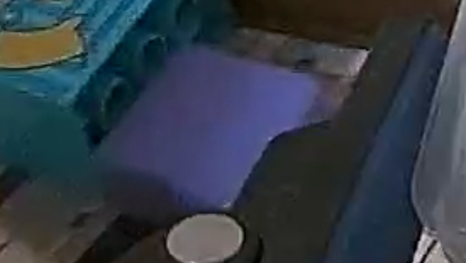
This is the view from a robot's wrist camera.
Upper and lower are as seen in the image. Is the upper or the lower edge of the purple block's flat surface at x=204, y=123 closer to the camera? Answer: the lower edge
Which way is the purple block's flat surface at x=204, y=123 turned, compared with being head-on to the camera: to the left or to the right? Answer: to the left
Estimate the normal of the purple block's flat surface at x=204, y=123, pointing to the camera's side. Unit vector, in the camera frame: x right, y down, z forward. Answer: x=-0.25, y=-0.68, z=-0.69
